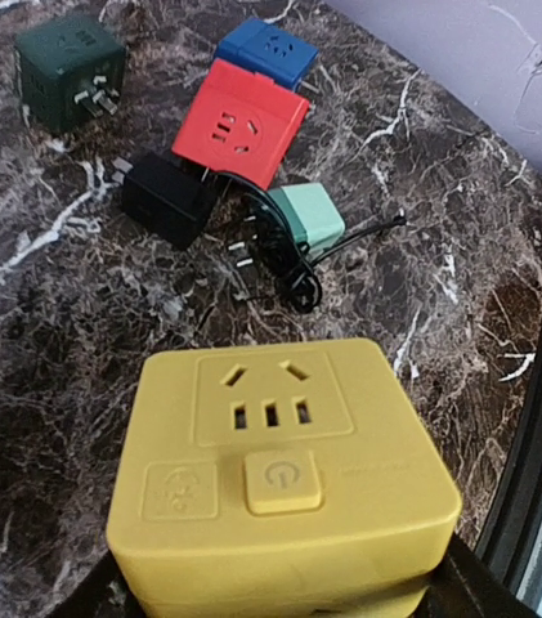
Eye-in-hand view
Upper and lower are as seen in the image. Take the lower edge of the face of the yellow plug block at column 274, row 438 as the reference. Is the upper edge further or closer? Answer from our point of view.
further
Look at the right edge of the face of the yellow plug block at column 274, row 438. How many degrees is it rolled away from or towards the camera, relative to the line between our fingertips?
0 degrees
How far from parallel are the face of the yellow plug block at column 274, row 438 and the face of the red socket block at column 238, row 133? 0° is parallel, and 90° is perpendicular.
83 degrees
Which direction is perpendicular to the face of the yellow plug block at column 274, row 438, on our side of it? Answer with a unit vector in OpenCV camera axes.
(-0.04, -0.88, -0.47)
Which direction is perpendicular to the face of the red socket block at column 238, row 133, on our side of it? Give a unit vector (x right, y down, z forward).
(-0.02, 0.35, -0.94)
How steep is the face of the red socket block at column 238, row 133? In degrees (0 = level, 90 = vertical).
48 degrees
